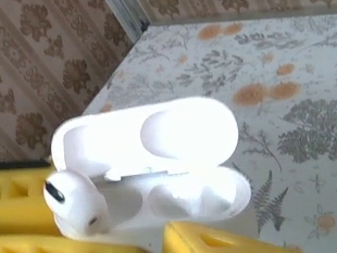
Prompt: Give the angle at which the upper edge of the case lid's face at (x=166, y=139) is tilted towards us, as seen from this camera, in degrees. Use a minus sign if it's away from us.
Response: 1

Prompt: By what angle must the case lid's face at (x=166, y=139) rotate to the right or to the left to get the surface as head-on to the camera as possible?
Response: Turn it right by 3 degrees

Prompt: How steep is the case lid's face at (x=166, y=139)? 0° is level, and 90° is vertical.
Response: 48 degrees

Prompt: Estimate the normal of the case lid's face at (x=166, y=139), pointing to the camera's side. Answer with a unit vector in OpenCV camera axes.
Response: [-0.05, -0.01, -1.00]

